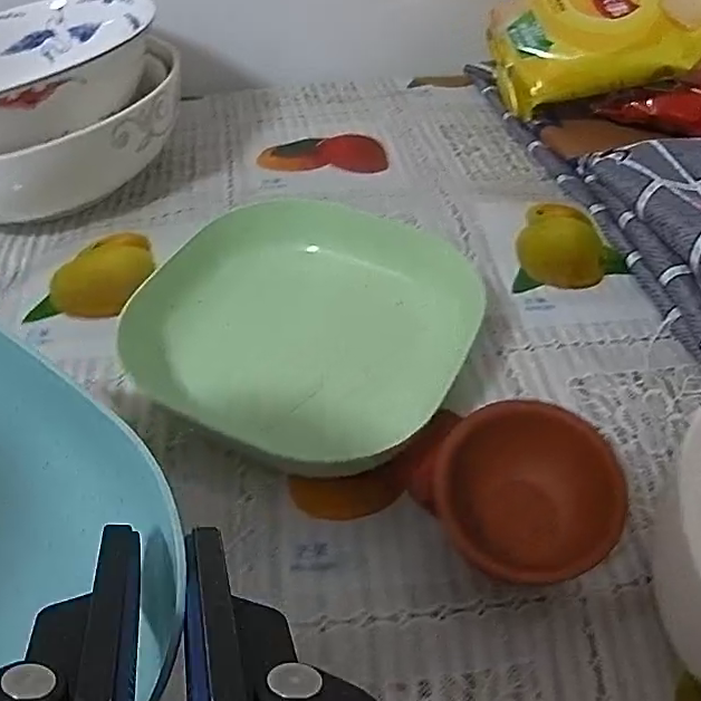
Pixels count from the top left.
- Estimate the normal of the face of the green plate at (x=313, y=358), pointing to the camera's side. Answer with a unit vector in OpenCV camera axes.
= (0.03, -0.69, -0.73)
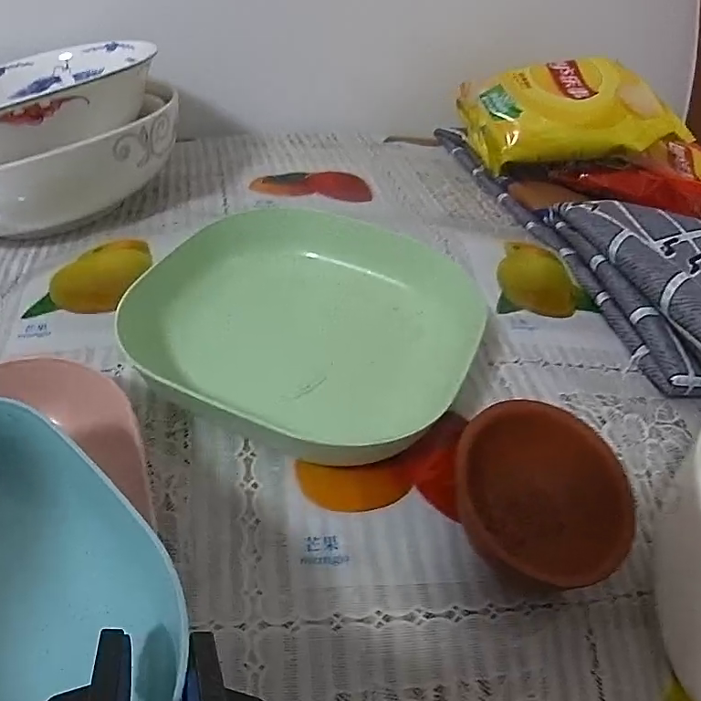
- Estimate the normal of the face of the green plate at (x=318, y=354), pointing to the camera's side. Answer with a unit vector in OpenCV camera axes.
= (0.11, -0.74, -0.66)
